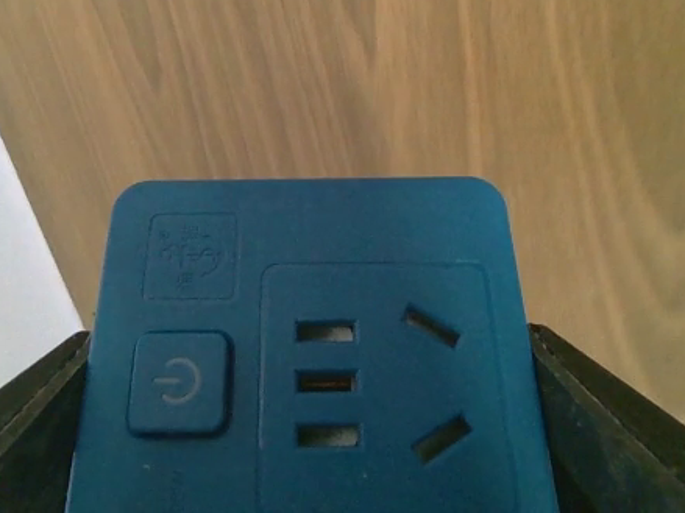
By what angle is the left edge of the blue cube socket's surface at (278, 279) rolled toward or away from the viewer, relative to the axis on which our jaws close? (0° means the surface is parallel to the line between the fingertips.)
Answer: 1 degree toward
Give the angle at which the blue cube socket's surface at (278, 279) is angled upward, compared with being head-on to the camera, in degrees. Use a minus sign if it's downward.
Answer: 16
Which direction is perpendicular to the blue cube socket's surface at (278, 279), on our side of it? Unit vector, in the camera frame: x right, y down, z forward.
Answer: x=0.05, y=-0.31, z=-0.95
